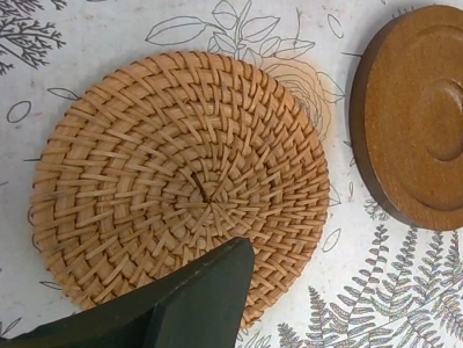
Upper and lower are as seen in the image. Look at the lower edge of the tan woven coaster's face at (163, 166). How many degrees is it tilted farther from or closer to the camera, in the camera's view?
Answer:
3° farther.
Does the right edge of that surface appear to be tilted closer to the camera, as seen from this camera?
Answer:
No.
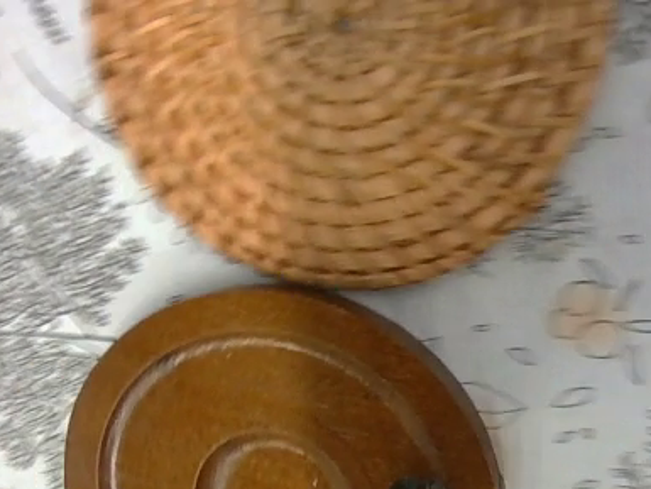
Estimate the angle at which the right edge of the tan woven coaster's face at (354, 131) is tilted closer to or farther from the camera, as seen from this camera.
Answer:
16° closer.
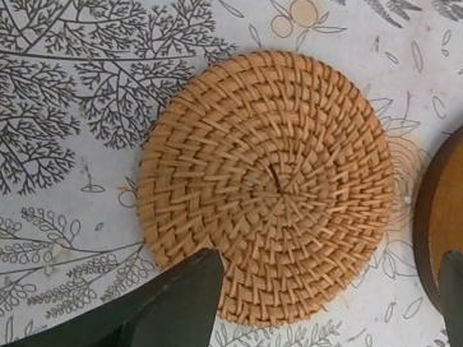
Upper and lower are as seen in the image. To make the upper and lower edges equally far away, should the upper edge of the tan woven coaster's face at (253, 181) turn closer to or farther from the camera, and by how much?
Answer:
Turn it 4° farther from the camera.
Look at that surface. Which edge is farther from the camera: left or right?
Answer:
Right.
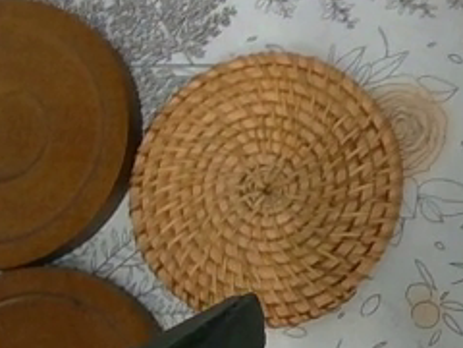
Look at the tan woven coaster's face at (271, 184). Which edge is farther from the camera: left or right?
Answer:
Left.
